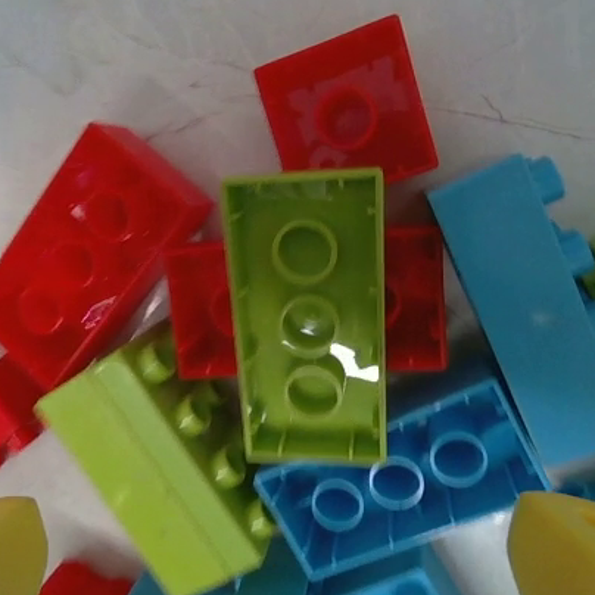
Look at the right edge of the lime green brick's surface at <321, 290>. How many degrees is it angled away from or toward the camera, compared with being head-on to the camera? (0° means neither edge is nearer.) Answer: toward the camera by 10 deg
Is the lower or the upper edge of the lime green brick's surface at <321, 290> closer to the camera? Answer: the upper edge
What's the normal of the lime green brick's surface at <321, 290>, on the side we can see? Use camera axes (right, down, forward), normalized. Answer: (-0.20, 0.32, -0.92)
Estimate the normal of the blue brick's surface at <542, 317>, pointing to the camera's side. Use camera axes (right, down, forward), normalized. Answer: (-0.15, 0.21, -0.97)
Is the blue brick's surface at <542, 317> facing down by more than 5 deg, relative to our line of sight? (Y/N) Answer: Y
